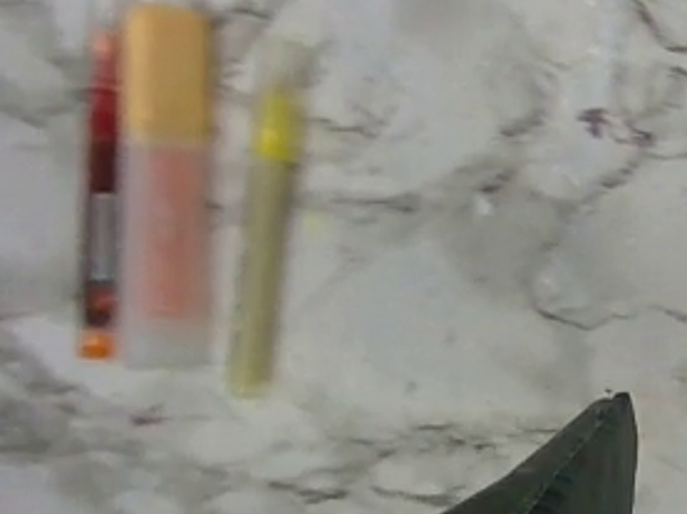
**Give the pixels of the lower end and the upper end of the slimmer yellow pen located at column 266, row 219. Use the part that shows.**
column 247, row 396 and column 287, row 41

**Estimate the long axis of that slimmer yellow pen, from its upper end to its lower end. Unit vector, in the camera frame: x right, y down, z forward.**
x=-0.12, y=0.98, z=0.16

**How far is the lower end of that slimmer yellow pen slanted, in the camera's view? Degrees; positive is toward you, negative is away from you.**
-8

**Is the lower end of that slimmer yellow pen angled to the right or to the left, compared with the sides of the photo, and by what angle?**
6° left

